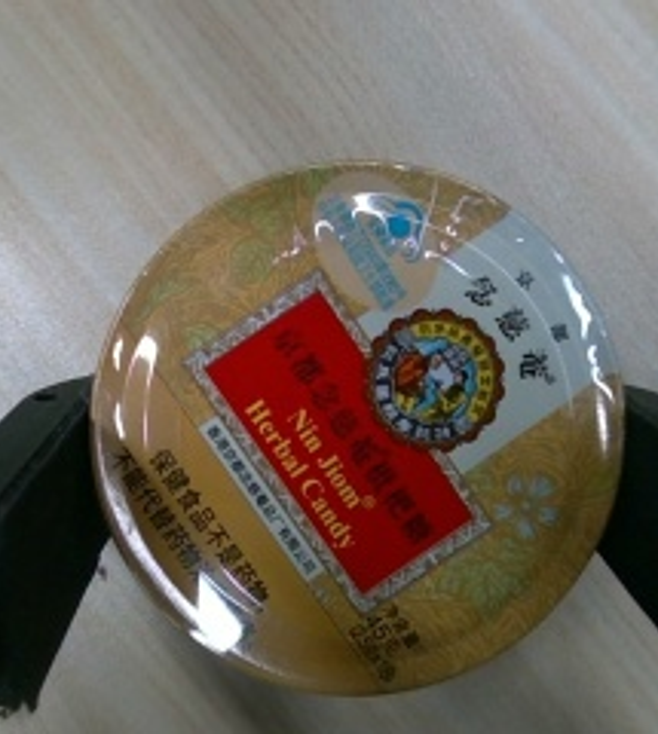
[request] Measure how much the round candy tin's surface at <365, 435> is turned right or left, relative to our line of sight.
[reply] Right by 9°.
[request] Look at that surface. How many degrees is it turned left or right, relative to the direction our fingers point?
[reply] Right by 1°.
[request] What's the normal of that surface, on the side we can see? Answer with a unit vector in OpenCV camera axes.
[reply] x=0.10, y=0.02, z=-0.99
